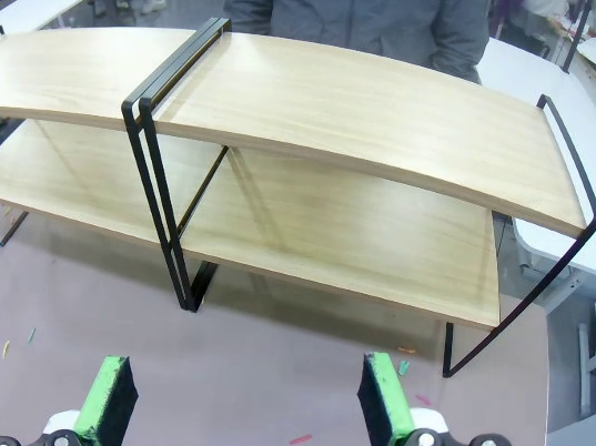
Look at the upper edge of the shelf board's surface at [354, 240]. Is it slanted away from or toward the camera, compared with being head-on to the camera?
Away from the camera
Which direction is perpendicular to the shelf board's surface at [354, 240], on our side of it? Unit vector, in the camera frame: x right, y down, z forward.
[0.09, -0.65, -0.76]
